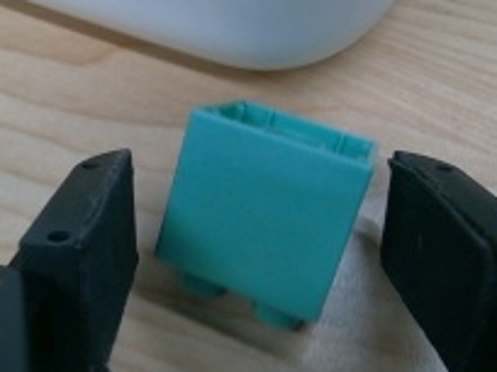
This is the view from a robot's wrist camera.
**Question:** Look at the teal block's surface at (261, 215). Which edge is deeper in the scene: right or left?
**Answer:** The left edge.

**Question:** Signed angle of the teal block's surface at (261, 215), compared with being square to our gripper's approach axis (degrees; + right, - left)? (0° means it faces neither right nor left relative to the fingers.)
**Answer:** -20

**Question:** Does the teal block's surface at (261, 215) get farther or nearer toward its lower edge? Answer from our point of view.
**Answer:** Farther.

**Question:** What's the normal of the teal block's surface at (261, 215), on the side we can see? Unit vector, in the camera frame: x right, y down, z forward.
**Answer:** (-0.28, 0.17, -0.94)

